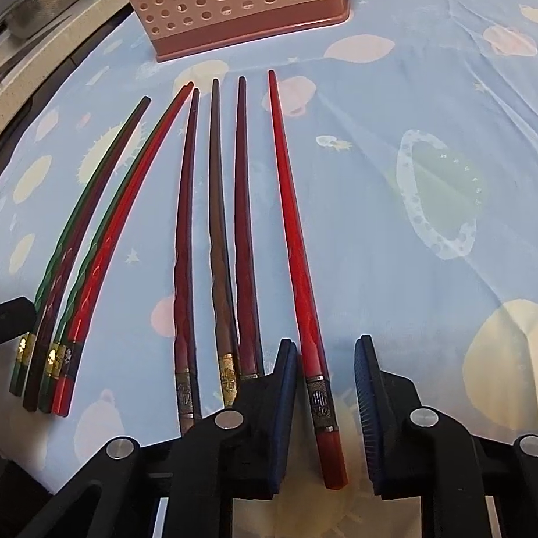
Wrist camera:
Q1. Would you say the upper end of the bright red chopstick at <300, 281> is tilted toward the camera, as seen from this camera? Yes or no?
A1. No

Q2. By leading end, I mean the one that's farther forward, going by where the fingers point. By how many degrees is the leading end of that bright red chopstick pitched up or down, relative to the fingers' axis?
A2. Up by 45°

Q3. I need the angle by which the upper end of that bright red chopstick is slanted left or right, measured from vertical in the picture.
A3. Left by 9°

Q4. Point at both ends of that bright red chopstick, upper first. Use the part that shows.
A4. <271, 70> and <337, 490>

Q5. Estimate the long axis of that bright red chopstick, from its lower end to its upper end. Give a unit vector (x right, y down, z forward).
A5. (-0.09, -0.86, 0.51)

